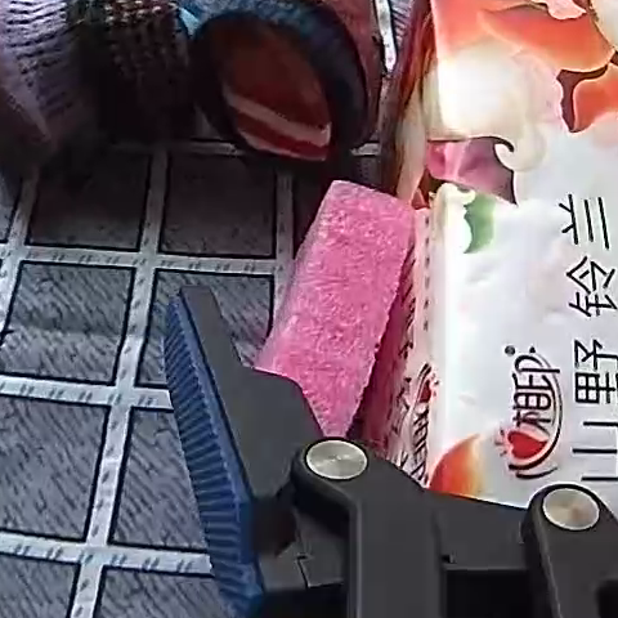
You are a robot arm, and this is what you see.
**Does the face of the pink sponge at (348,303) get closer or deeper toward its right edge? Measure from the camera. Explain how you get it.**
Normal (right, down, forward): x=0.20, y=-0.45, z=-0.87
Result: Deeper.

